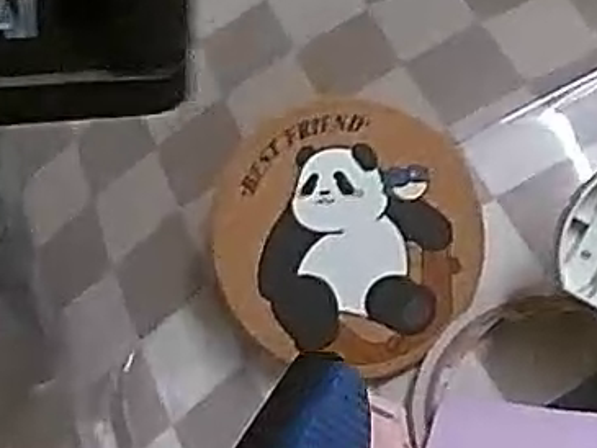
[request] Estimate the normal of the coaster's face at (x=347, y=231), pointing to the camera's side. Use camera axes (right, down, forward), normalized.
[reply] x=0.02, y=-0.02, z=-1.00
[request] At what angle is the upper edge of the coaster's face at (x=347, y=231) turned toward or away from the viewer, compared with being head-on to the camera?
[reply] Away by 1 degree.
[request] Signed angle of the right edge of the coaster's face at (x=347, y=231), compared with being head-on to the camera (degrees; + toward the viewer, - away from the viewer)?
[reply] -4
